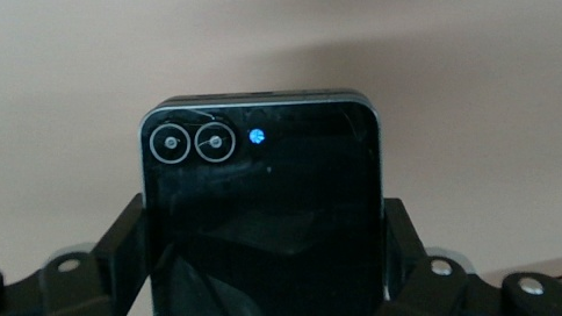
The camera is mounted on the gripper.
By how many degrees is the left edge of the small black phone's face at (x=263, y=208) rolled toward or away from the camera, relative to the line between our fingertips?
0°.
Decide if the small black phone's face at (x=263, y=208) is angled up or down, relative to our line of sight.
Down.
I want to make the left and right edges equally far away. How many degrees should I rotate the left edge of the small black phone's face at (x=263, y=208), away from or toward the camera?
Turn it 5° toward the camera.
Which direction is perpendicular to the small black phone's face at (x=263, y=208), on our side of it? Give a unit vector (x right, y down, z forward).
x=-0.04, y=0.30, z=-0.95
